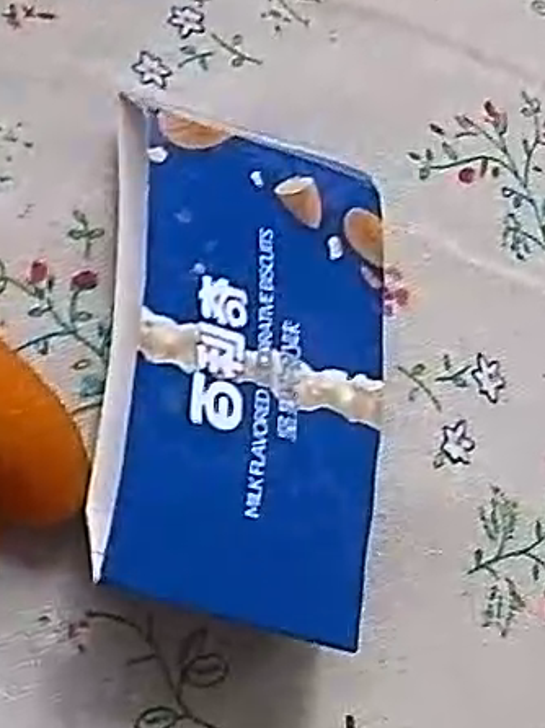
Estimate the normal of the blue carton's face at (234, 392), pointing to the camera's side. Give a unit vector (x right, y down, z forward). [0.46, -0.32, -0.83]
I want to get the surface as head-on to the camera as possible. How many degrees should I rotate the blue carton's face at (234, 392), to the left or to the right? turn it 26 degrees to the left
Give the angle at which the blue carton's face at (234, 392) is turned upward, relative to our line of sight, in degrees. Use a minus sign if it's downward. 19
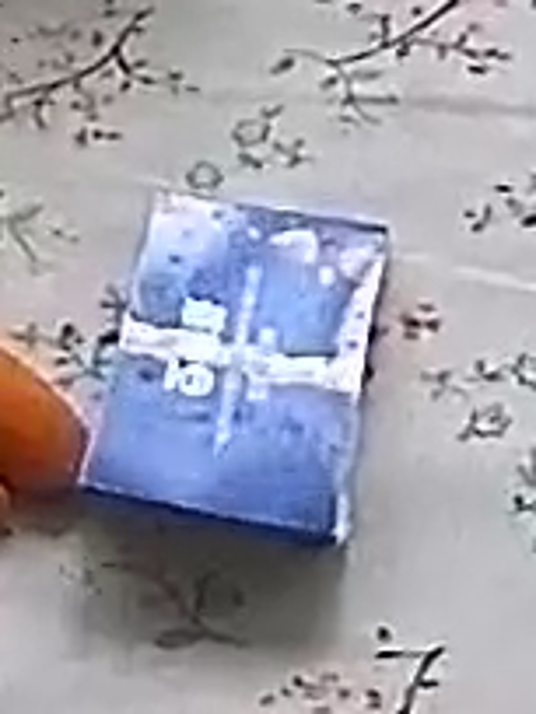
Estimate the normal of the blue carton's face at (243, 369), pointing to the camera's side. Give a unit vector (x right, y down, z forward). [0.13, -0.61, -0.78]
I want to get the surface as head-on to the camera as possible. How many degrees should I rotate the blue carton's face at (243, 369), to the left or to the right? turn it 9 degrees to the left
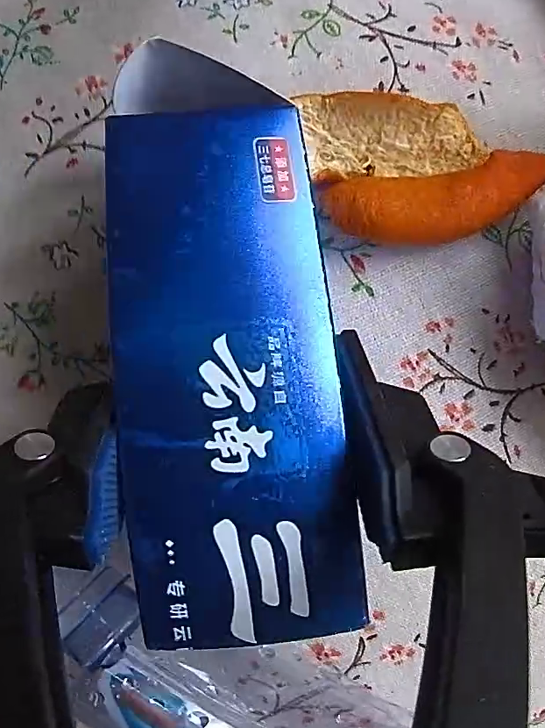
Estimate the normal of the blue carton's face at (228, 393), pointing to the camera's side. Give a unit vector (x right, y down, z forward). [0.10, -0.05, -0.99]
